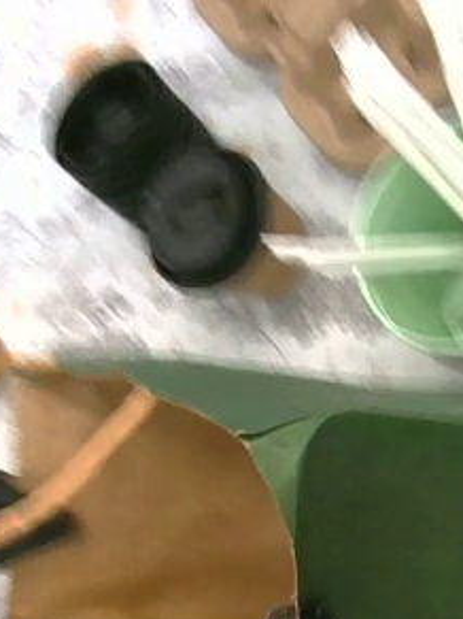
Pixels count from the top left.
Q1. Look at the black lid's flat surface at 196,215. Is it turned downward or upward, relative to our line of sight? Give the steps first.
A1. Normal (right, down, forward): [-0.53, -0.20, -0.82]
Result: Up.

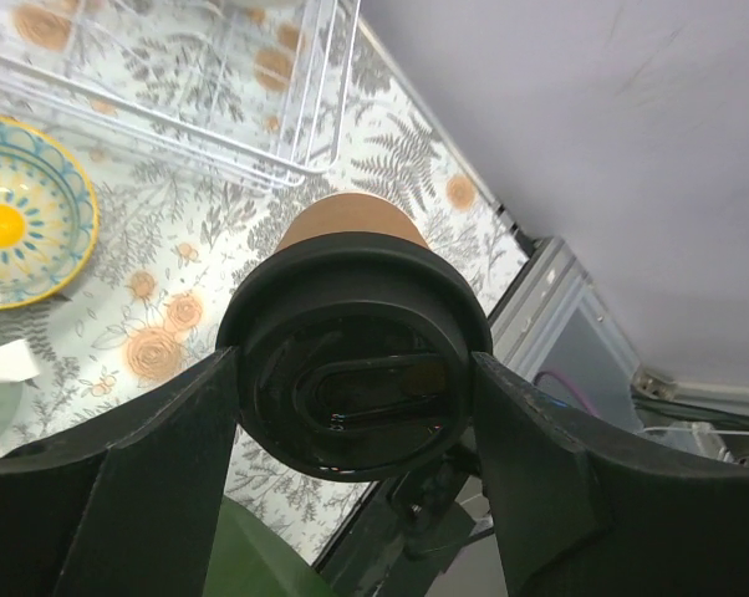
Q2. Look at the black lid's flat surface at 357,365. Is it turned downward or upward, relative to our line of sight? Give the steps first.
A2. Normal (right, down, forward): [0.07, 0.45, -0.89]
Result: Down.

